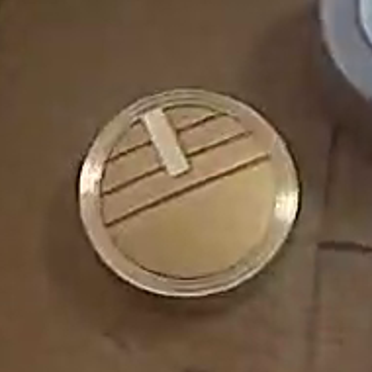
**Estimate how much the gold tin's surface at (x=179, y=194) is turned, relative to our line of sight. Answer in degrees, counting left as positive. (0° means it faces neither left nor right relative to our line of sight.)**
5

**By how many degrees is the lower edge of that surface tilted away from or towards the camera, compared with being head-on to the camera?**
Towards by 15 degrees

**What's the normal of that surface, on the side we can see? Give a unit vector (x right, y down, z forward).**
[-0.08, -0.26, -0.96]

